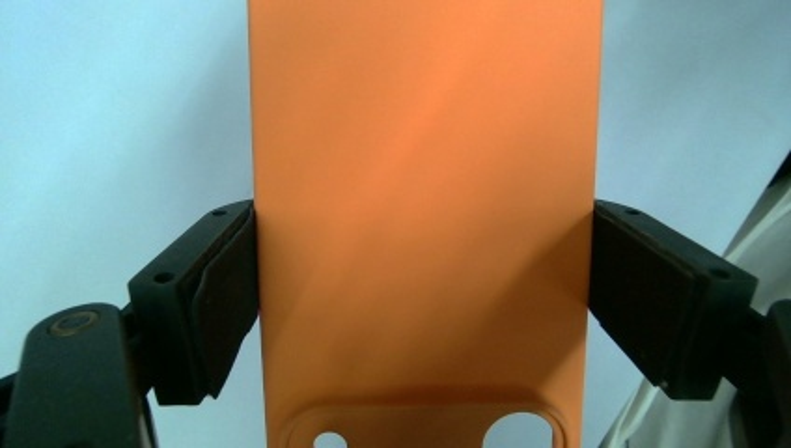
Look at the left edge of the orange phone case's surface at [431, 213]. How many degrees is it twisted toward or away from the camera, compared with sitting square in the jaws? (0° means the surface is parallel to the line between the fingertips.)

toward the camera by 1°

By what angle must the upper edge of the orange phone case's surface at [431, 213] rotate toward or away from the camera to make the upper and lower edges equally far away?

turn it away from the camera by 5°

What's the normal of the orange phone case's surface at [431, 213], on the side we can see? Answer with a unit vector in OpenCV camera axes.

[0.03, 0.11, -0.99]

